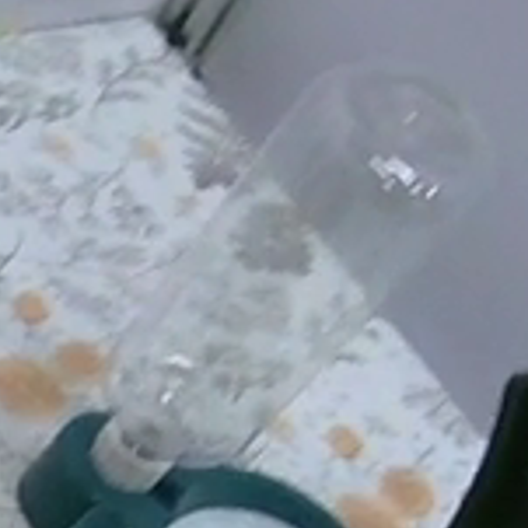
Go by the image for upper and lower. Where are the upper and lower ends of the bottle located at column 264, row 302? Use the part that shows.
column 444, row 88 and column 112, row 485
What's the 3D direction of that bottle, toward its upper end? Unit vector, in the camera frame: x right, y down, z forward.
[0.48, -0.64, -0.61]
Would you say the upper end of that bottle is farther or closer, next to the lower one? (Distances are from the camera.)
Closer.
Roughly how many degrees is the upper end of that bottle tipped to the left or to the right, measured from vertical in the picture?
Right by 40 deg.
